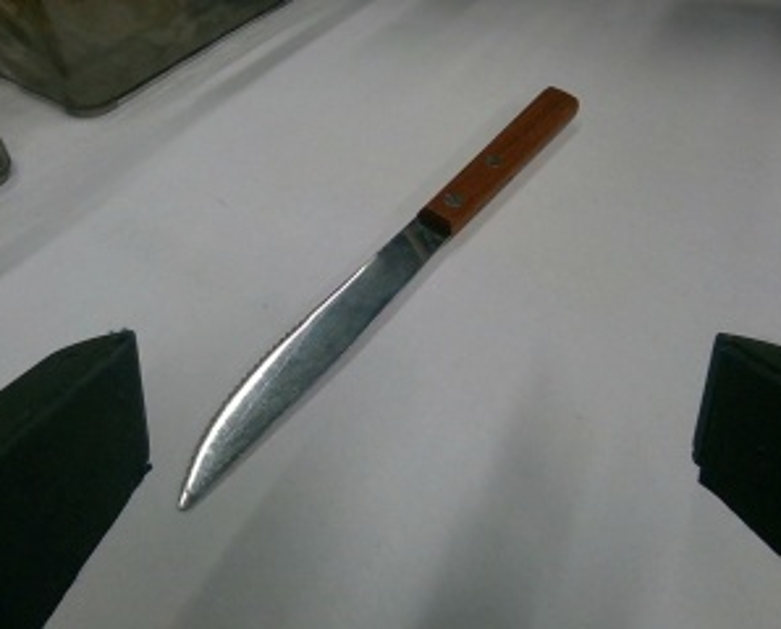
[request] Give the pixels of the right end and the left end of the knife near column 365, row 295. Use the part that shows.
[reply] column 567, row 93 and column 166, row 494
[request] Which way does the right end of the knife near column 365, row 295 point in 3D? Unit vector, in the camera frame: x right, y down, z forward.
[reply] [0.59, -0.63, 0.51]
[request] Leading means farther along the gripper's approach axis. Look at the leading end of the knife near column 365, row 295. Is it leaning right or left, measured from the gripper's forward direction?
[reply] right
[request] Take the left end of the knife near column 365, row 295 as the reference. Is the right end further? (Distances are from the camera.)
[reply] yes
